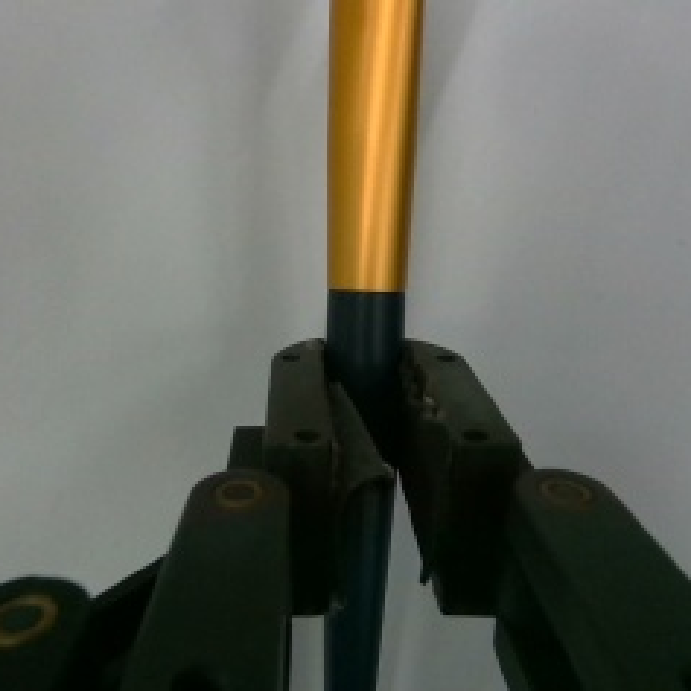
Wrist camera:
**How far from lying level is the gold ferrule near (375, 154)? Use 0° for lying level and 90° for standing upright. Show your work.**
Ends: upper (384, 0); lower (368, 291)
Axis, lower to upper (right, down, forward): (0.05, -0.98, -0.18)
Up: (0.09, -0.04, -0.99)
Result: 13°

